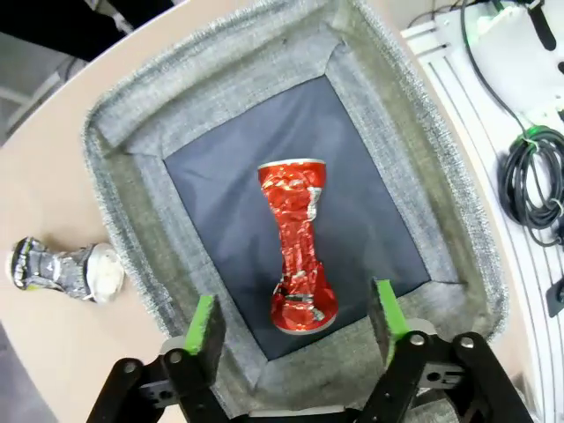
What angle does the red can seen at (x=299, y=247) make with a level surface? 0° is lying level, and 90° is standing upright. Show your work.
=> Ends: lower (x=306, y=334); upper (x=291, y=160)
Axis, upper to lower (right, down, forward): [0.09, 0.99, 0.05]
Up: [-0.08, 0.02, -1.00]
Result: 2°.
